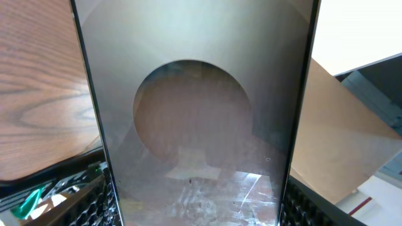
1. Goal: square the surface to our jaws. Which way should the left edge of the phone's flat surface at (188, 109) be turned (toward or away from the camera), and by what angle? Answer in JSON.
{"turn": "toward", "degrees": 2}
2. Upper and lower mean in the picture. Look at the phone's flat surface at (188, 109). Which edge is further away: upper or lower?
Lower
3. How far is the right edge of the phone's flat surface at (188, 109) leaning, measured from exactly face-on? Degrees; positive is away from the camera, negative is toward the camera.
-6
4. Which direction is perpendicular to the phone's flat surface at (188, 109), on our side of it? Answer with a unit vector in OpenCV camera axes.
(-0.05, 0.35, -0.94)
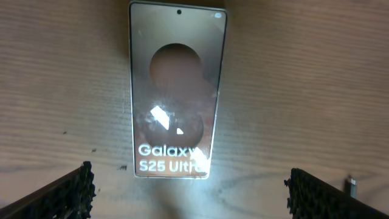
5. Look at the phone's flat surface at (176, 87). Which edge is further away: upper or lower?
Lower
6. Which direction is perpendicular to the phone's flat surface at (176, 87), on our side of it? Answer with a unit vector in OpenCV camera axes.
(0.09, 0.35, -0.93)
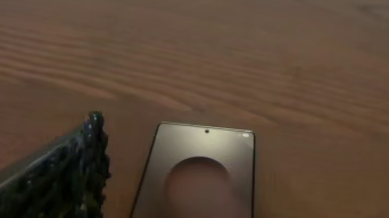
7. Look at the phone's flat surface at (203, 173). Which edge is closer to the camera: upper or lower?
Lower
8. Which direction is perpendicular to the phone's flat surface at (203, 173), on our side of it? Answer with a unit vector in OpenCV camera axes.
(0.08, -0.65, -0.75)
